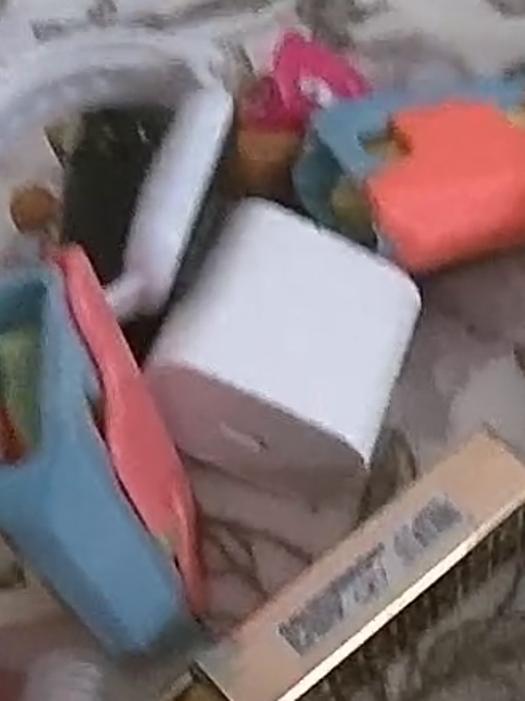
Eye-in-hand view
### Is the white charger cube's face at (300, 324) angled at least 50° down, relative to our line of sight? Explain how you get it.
Normal (right, down, forward): (0.28, -0.50, -0.82)
Result: Nope.

